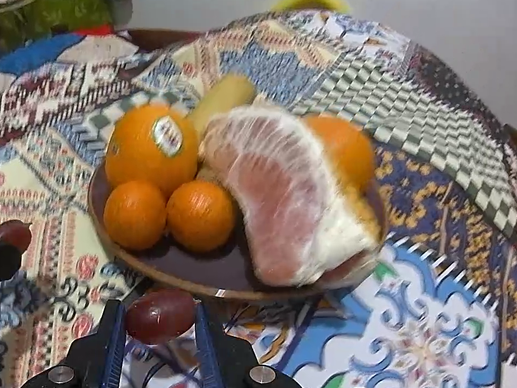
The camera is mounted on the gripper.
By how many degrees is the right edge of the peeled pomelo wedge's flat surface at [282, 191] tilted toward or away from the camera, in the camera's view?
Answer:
32 deg toward
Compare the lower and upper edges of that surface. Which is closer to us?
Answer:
Lower
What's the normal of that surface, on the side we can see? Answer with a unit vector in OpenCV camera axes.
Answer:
[-0.54, -0.41, -0.73]
